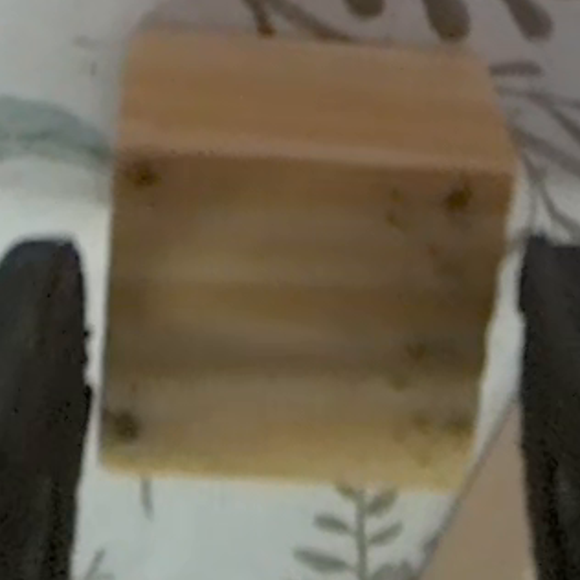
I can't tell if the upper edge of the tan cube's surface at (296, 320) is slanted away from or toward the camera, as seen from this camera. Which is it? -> toward
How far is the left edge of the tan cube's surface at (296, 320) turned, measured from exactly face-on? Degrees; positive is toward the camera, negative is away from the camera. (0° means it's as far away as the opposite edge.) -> 5
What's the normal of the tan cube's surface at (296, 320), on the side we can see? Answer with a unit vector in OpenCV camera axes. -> (0.05, 0.68, -0.73)
